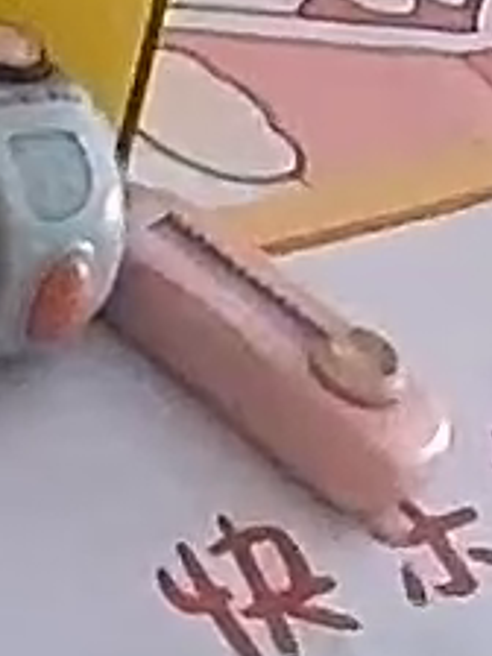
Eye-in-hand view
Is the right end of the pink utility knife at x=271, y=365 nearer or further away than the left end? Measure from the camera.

nearer

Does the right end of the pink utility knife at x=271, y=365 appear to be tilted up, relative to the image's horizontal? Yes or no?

no

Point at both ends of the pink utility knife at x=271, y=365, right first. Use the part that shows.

x=429, y=491 and x=109, y=242

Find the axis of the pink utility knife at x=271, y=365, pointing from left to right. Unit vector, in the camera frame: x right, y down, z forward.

[0.76, 0.53, -0.38]

